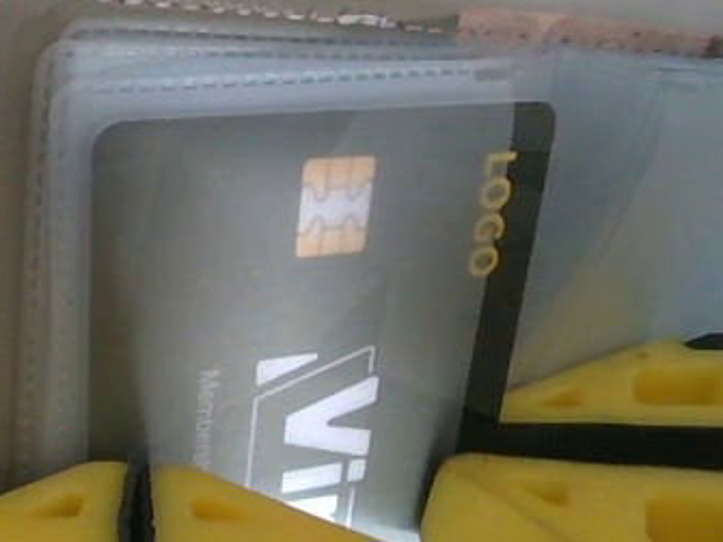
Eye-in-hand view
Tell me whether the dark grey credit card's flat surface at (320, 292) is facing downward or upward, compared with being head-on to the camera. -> down
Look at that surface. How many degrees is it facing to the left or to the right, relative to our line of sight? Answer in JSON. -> {"direction": "right", "degrees": 34}
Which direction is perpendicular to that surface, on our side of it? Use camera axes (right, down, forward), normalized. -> x=0.56, y=0.35, z=-0.75
